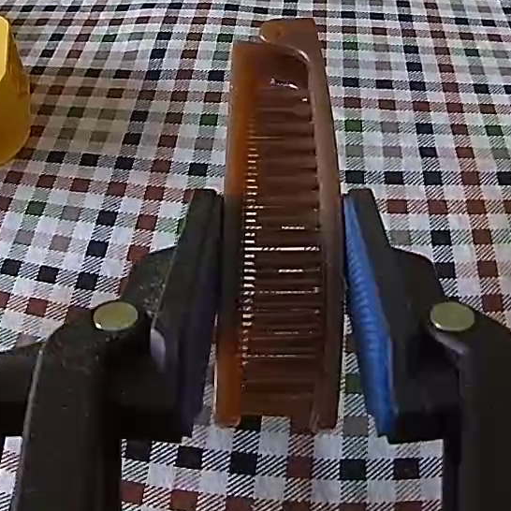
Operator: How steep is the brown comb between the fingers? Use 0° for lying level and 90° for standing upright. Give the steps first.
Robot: Ends: upper <281, 19>; lower <283, 430>
Axis, lower to upper (right, down, forward): (0.02, -0.96, 0.27)
Up: (-0.05, -0.52, -0.85)
Result: 15°.
